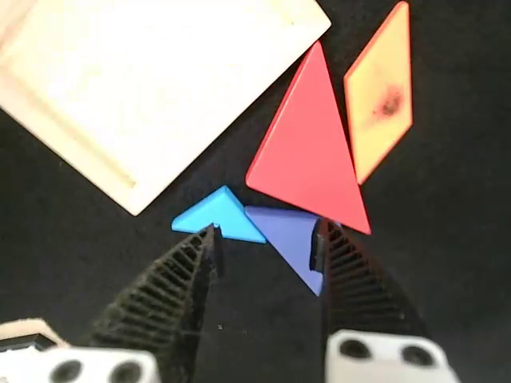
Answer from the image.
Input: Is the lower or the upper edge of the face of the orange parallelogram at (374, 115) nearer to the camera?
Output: upper
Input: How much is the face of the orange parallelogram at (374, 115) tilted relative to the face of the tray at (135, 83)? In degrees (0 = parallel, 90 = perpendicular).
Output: 8°
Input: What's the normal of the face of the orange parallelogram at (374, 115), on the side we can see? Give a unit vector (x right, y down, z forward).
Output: [-0.11, 0.49, -0.86]
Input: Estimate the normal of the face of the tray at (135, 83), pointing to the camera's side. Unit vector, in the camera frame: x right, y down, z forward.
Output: [0.01, 0.43, -0.90]
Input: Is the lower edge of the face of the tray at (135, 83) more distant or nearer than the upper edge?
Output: more distant
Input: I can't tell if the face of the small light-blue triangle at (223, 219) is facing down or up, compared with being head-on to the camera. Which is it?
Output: down
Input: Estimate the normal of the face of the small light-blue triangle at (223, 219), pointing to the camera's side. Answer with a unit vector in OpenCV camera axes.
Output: [0.02, 0.50, -0.87]
